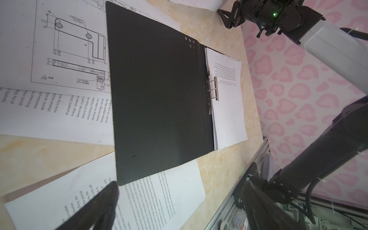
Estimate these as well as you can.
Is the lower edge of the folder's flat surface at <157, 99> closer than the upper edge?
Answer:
Yes
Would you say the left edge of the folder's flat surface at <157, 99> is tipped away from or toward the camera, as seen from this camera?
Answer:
Toward
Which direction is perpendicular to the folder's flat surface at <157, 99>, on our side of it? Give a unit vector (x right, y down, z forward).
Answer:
[0.65, -0.09, -0.75]
